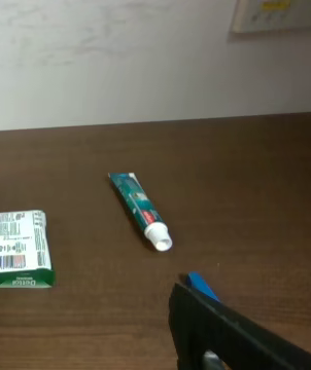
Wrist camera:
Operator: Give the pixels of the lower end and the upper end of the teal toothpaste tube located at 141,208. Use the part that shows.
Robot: 166,249 and 117,169
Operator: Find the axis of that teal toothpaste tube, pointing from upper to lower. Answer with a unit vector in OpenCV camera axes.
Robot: x=0.34, y=0.51, z=-0.79
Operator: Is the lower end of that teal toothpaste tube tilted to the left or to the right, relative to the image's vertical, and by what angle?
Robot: right by 31°
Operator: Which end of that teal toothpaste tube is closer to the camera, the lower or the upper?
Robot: lower
